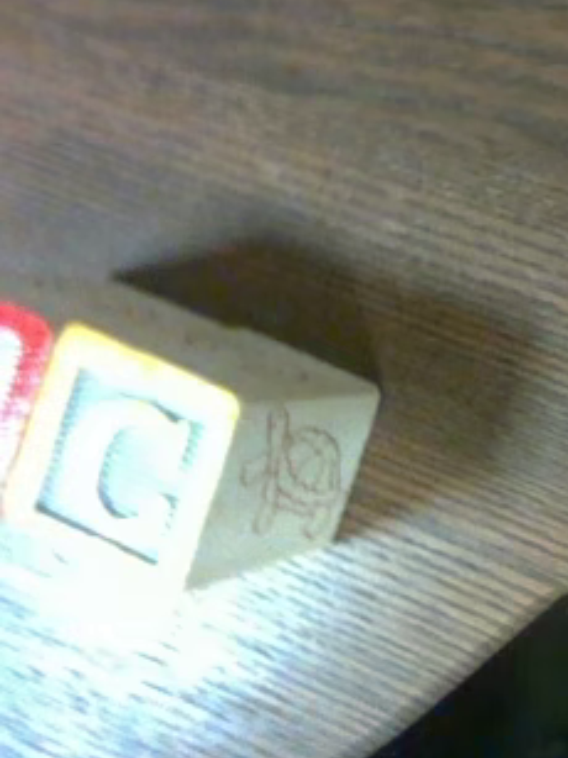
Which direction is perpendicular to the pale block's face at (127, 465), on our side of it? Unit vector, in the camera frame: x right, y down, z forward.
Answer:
[-0.63, 0.03, -0.78]
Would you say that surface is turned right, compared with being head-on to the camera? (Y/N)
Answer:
N
